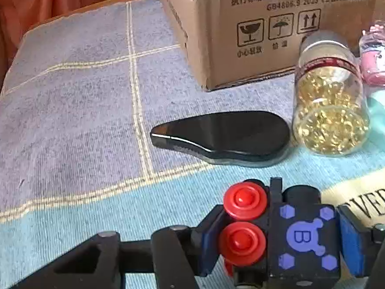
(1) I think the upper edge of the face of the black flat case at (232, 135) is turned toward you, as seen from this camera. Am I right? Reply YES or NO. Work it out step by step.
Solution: Normal (right, down, forward): [-0.15, -0.67, -0.72]
Result: NO
